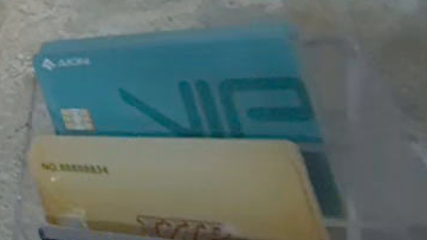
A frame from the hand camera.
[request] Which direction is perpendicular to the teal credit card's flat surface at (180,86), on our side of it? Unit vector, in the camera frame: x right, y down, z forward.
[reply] x=-0.44, y=0.28, z=-0.85
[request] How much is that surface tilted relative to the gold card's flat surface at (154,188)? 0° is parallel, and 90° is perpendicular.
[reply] 10 degrees.
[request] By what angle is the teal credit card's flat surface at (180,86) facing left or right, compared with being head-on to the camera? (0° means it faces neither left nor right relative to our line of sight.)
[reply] 28 degrees left.
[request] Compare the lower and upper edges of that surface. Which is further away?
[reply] Lower.
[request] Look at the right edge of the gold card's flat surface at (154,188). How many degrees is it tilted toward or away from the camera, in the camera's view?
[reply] 28 degrees toward.
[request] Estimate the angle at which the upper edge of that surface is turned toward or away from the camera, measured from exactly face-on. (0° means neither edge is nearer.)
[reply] 10 degrees toward.
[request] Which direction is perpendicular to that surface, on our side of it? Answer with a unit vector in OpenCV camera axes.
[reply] x=-0.41, y=0.11, z=-0.90
